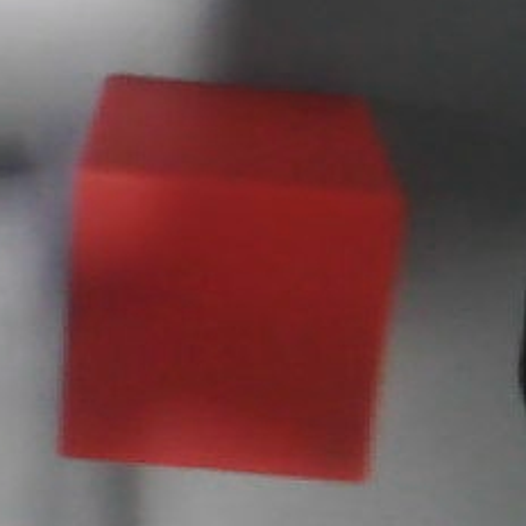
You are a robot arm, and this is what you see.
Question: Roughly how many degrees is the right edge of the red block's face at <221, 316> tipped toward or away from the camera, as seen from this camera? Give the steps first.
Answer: Normal (right, down, forward): (0.00, 0.38, -0.92)
Result: 2 degrees toward

